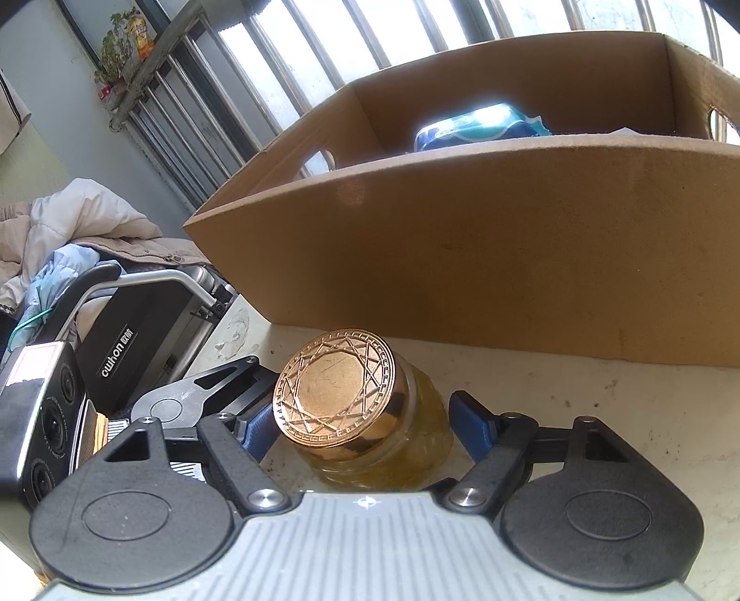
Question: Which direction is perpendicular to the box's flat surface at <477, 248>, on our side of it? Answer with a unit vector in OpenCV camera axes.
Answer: [-0.39, 0.76, -0.52]

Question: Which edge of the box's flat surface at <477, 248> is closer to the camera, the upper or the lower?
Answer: the upper edge

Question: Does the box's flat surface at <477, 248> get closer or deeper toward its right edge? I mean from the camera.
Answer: closer

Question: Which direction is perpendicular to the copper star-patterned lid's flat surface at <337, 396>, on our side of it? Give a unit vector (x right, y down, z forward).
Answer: [-0.34, -0.63, -0.70]

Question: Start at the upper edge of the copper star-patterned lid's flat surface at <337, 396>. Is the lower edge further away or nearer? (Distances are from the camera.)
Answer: nearer

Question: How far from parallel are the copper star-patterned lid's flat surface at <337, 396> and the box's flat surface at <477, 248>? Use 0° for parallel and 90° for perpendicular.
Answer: 89 deg

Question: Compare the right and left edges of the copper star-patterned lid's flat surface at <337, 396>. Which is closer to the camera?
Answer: the right edge

